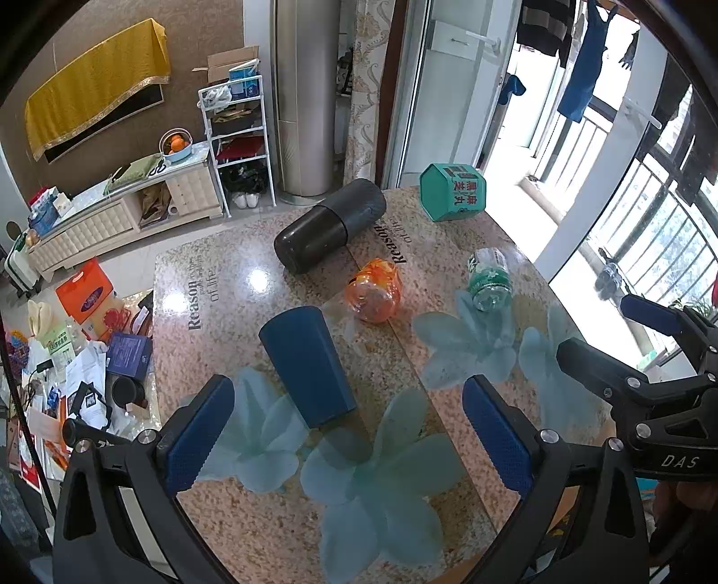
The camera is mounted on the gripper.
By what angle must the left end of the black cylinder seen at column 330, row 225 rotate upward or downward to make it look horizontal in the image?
turn it up by 36 degrees
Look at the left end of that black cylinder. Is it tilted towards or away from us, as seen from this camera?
towards
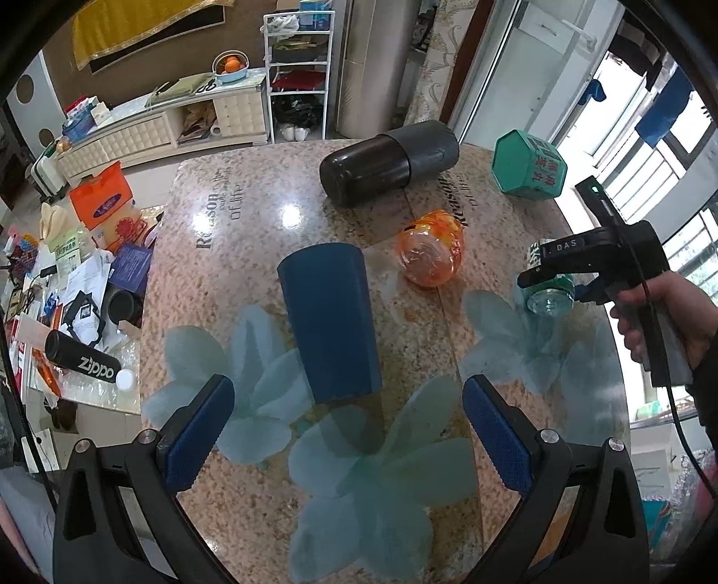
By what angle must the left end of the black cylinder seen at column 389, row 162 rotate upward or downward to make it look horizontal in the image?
turn it up by 21 degrees
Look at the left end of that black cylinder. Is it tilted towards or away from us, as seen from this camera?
towards
